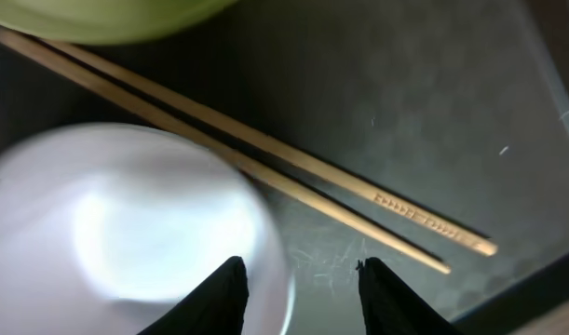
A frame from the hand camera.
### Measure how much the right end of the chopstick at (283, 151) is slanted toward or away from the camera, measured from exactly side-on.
3 deg away from the camera

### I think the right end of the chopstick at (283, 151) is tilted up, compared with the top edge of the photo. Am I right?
nope

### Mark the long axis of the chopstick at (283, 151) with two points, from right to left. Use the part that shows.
(495, 251) and (43, 37)

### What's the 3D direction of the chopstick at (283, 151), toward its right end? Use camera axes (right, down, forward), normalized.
(0.90, 0.42, 0.06)

